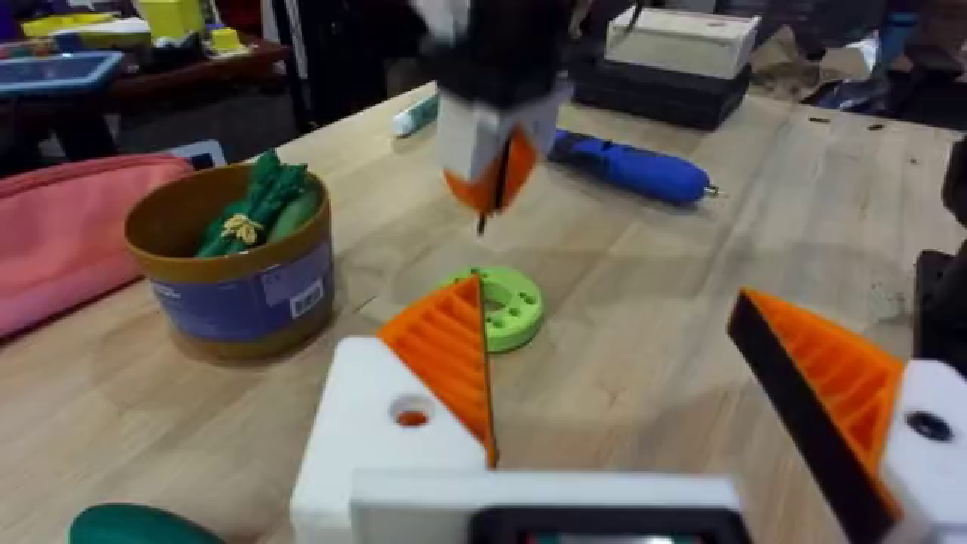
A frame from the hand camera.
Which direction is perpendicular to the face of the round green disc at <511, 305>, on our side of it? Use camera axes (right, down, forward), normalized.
(0.02, -0.80, -0.60)

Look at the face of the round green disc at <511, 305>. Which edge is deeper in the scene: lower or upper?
the upper edge

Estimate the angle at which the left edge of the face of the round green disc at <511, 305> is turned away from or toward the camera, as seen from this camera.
toward the camera by 4°

